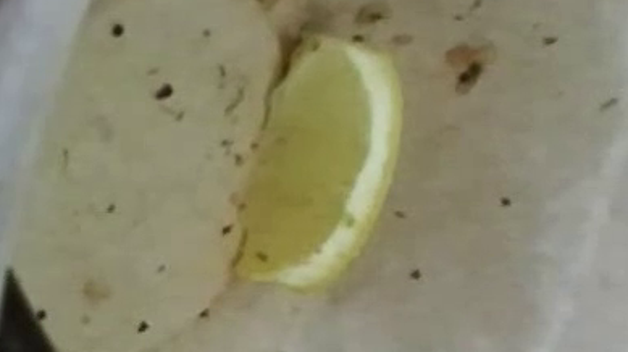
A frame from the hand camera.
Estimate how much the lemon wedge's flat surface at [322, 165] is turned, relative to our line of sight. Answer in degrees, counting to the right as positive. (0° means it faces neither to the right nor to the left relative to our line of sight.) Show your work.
Normal (right, down, forward): [-0.24, 0.14, -0.96]
Result: -14
